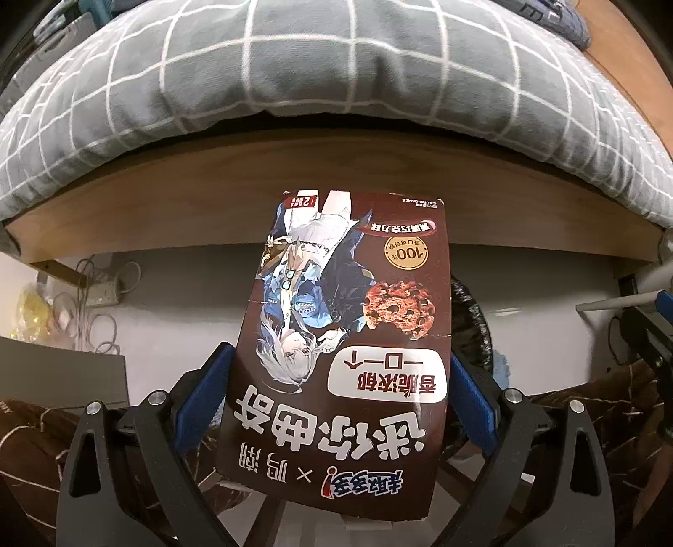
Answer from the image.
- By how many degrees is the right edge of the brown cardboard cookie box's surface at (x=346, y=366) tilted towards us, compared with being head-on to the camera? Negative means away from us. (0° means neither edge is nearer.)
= 6
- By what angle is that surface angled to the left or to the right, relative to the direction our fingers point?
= 13° left
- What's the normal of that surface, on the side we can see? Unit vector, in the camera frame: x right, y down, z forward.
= (-0.14, -0.45, -0.88)
